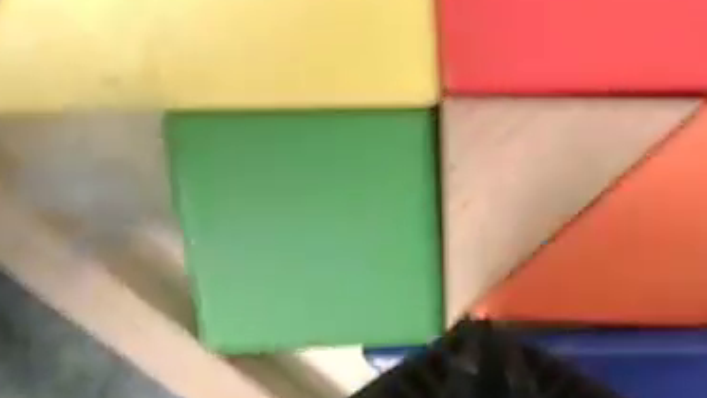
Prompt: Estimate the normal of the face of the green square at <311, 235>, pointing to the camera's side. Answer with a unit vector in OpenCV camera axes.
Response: (-0.21, 0.33, -0.92)

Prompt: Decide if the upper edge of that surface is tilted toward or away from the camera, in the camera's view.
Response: Toward.

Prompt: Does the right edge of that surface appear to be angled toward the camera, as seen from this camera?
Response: Yep.

